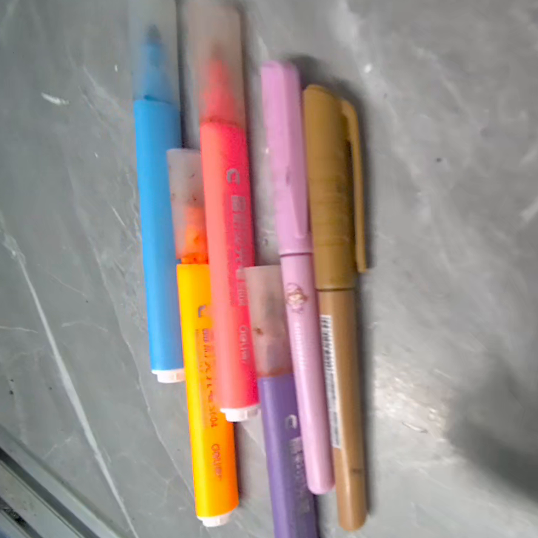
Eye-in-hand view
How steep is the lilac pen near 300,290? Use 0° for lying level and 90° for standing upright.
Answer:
3°
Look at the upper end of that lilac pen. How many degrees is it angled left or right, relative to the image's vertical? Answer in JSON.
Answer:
{"direction": "left", "degrees": 6}
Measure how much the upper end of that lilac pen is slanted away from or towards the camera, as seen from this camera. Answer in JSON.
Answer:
{"direction": "towards", "degrees": 4}
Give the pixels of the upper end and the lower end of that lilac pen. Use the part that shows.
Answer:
277,61 and 322,494
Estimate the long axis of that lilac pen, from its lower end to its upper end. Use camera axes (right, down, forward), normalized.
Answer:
[-0.10, -1.00, 0.00]
